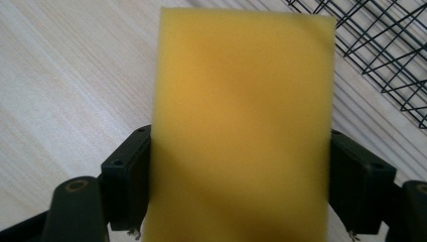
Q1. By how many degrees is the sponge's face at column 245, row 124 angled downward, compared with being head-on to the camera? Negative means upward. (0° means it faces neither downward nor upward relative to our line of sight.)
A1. 0

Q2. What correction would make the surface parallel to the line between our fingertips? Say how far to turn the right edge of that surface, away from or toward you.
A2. Turn it 1° away from me.

